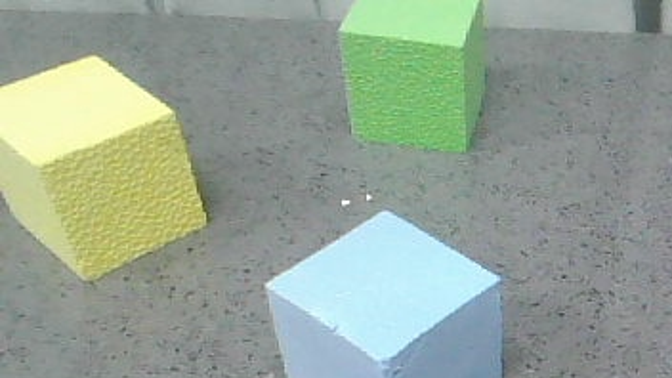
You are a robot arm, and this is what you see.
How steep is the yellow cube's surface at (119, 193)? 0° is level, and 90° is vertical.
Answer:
90°
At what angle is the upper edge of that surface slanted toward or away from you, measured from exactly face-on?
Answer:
Toward me by 28°
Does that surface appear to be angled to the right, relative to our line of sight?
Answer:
Yes
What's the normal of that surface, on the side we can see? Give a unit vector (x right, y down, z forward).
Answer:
[0.60, 0.42, -0.68]
